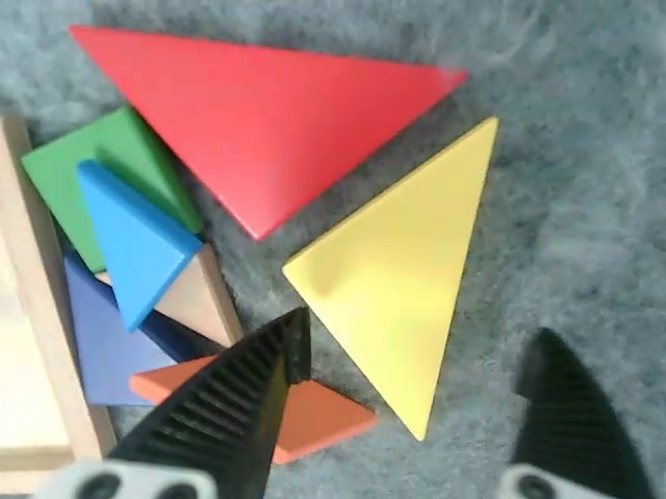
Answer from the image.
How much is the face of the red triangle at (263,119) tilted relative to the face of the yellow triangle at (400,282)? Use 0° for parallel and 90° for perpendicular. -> 3 degrees
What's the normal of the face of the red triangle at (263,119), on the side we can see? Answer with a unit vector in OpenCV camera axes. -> (-0.06, 0.33, -0.94)
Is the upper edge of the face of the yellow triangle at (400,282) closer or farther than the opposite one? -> Closer
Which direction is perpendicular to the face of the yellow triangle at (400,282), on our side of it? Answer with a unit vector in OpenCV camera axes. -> (-0.10, 0.31, -0.95)
